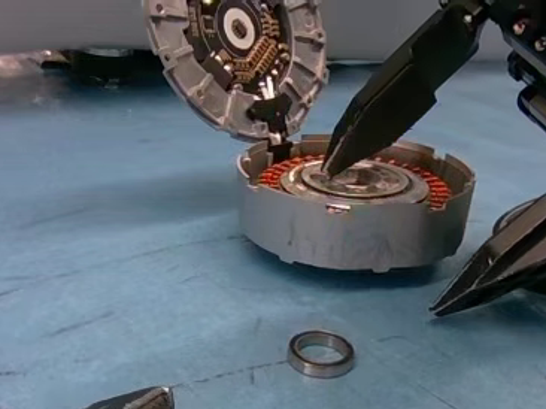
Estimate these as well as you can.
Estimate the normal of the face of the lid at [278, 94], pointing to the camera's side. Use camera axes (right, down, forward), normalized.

x=0.36, y=-0.27, z=-0.89

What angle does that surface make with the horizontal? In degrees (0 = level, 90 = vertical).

54 deg.

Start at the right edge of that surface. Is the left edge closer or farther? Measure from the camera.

Closer.

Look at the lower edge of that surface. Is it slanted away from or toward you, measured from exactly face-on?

Toward me.

